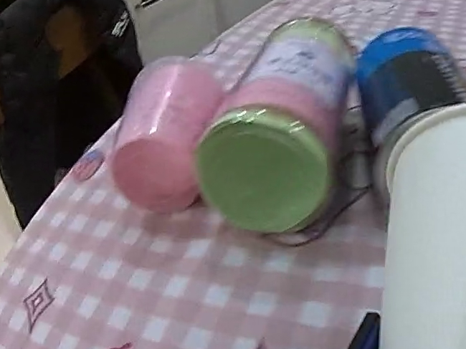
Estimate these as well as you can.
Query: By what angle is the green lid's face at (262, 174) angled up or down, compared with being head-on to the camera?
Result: 35 deg down
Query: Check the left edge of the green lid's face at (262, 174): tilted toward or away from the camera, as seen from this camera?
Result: Away
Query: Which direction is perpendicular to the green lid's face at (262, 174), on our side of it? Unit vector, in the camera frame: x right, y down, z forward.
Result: (-0.29, 0.56, -0.78)
